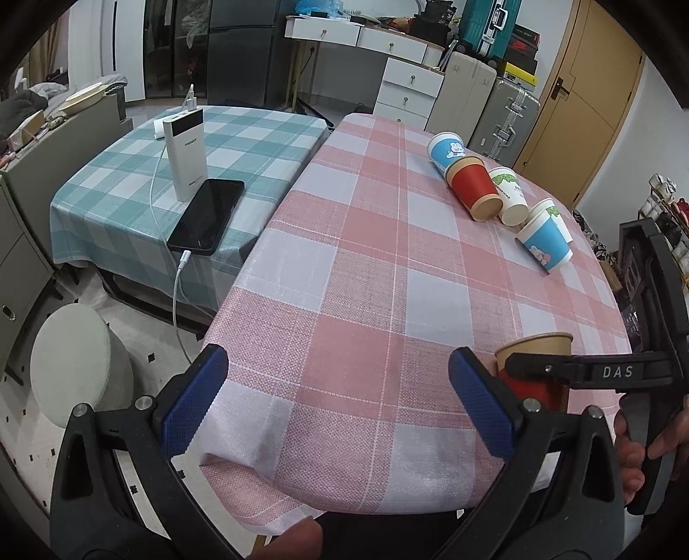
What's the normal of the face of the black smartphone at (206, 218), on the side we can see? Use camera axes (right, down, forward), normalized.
x=0.23, y=-0.57, z=-0.79
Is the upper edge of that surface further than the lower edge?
Yep
